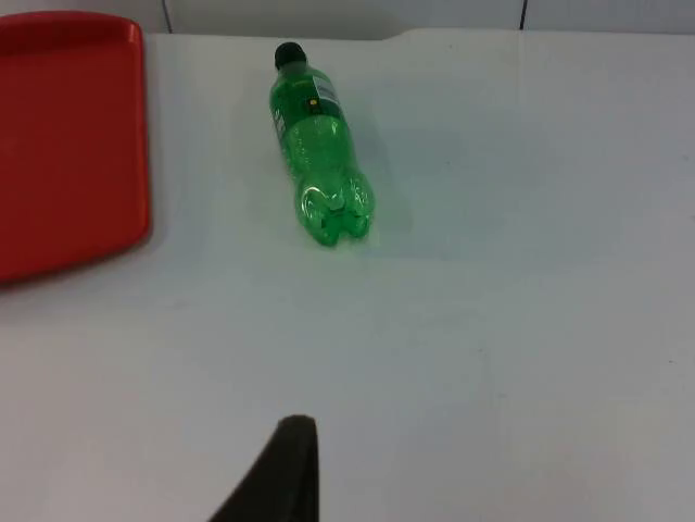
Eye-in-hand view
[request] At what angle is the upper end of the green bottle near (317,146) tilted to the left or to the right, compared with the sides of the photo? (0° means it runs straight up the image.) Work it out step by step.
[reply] Ends: upper (286,42); lower (345,241)
Result: 17 deg left.
